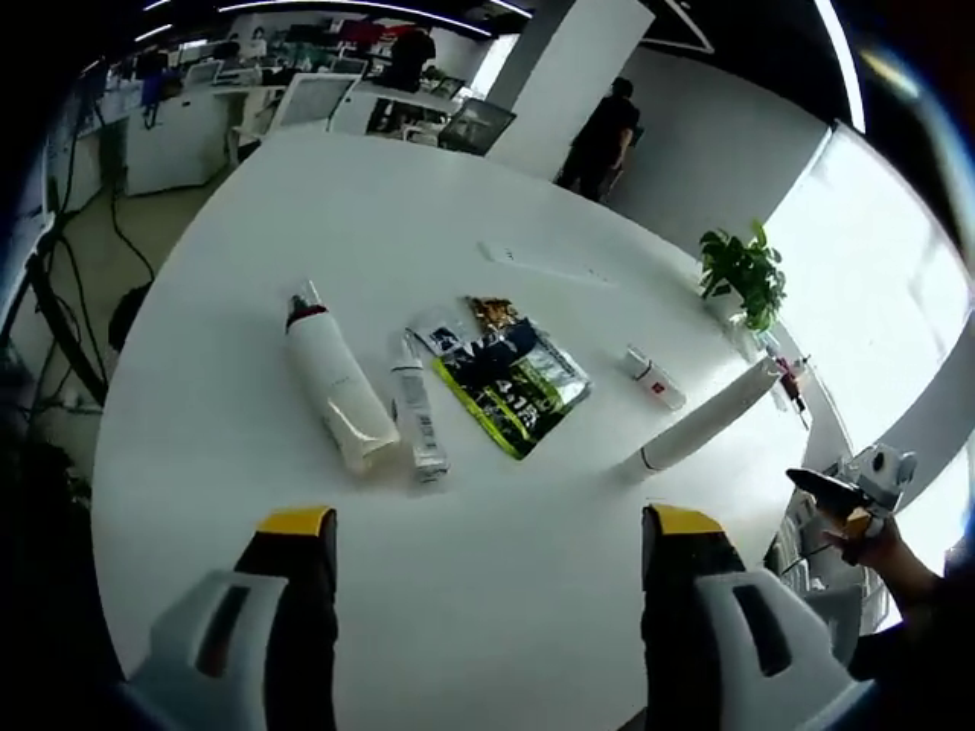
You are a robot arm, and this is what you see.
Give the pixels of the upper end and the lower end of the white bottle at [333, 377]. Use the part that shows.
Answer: [294, 288] and [381, 461]
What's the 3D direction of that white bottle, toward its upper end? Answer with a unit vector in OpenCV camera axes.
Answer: (-0.60, -0.75, 0.30)
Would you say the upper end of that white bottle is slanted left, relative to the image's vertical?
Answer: Yes
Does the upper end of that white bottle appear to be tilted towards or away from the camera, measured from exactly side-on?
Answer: Away from the camera
